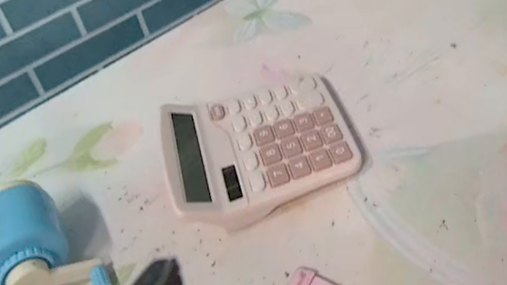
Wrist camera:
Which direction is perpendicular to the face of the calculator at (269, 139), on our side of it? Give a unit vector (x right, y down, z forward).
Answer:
[-0.12, -0.71, -0.69]
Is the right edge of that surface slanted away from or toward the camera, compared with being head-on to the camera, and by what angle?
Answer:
Toward the camera by 9°.
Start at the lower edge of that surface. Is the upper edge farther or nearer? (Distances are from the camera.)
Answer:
Farther.
